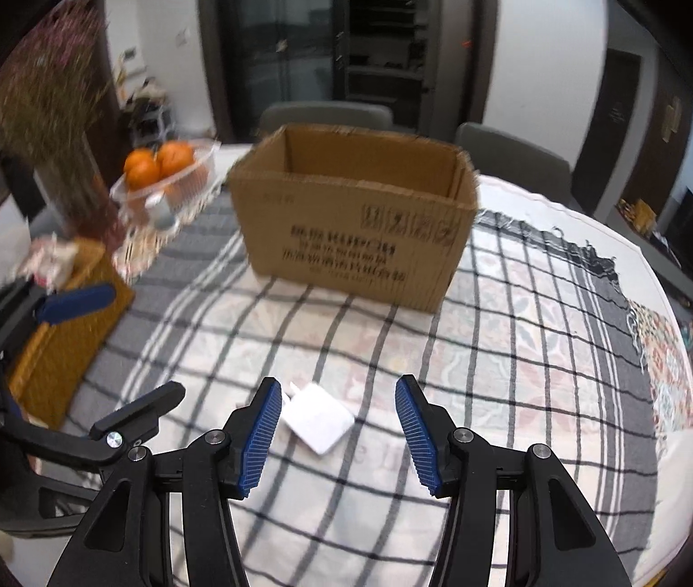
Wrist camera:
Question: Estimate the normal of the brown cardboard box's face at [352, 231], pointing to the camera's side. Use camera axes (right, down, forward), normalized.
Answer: (-0.27, 0.76, -0.60)

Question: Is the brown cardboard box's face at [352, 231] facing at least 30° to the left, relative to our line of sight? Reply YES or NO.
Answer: NO

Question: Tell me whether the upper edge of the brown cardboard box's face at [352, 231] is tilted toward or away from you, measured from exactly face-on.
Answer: toward me

